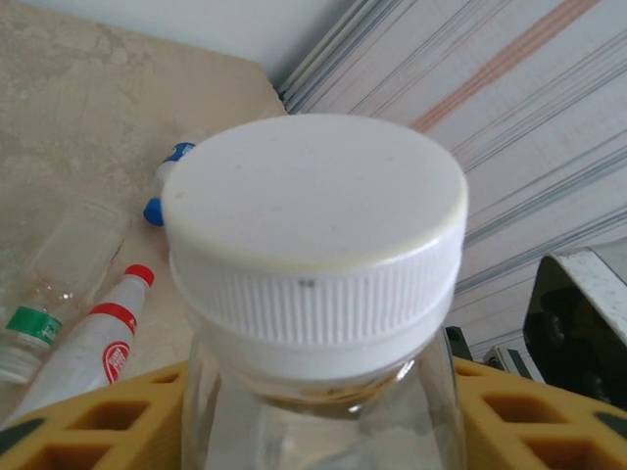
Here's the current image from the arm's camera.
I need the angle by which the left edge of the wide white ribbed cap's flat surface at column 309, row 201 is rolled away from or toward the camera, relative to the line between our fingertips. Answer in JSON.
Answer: {"direction": "away", "degrees": 1}
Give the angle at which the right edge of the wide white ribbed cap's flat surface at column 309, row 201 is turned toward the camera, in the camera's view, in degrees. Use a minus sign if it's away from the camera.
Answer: 1
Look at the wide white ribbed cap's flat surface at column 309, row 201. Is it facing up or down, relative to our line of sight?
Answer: up
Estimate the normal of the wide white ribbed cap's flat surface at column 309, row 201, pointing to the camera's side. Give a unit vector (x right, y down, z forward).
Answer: x=0.00, y=-0.73, z=-0.69
